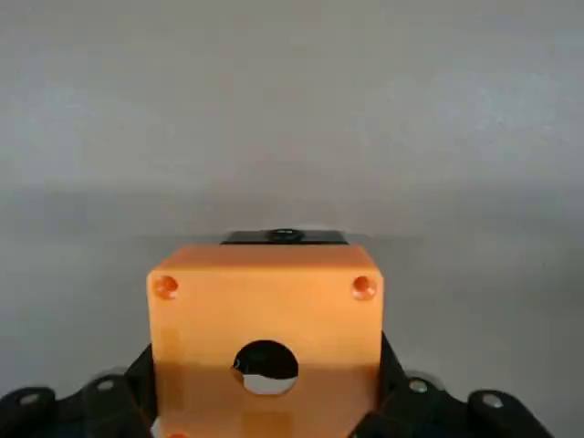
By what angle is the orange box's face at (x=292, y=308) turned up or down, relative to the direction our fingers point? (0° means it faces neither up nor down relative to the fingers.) Up by 2°.
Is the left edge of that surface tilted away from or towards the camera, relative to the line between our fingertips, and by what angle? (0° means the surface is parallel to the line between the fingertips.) Towards by 1°.
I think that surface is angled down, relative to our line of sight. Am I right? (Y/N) Y
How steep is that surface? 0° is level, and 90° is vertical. 3°.
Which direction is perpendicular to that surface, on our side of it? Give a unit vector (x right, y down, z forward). (-0.01, 0.08, -1.00)
